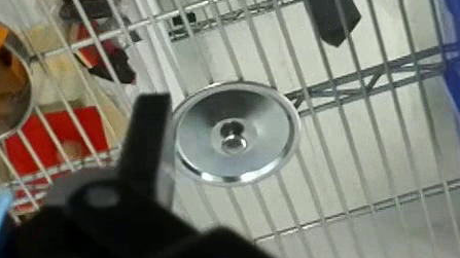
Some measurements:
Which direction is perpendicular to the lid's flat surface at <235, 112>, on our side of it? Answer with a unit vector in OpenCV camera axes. [0.07, 0.61, -0.79]
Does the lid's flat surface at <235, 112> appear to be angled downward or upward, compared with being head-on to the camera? down
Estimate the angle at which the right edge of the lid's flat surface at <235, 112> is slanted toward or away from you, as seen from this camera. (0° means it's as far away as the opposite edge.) 5 deg away
